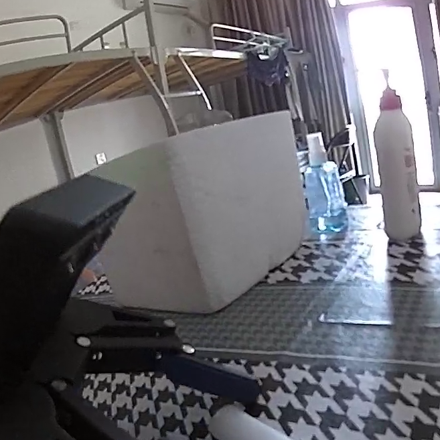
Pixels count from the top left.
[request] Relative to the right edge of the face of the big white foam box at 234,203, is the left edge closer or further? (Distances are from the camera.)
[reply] Closer.
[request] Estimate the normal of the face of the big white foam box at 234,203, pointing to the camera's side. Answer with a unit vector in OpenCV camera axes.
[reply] x=0.72, y=-0.04, z=-0.69
